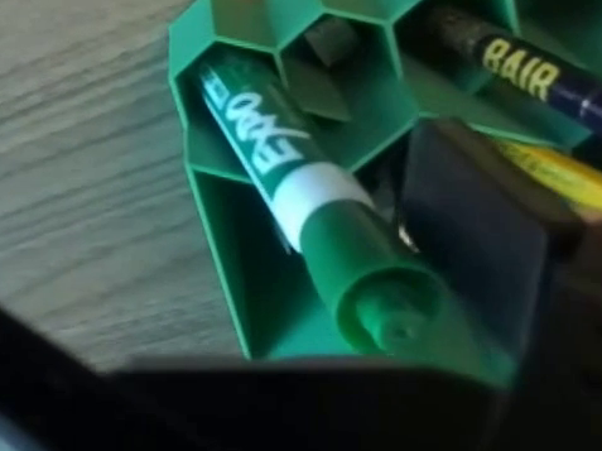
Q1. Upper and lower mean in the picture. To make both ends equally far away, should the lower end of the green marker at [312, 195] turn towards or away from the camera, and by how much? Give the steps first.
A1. Ends: lower [417, 354]; upper [218, 53]
Axis, upper to lower (right, down, forward): x=0.32, y=0.56, z=-0.76
Result: turn it away from the camera by 53 degrees

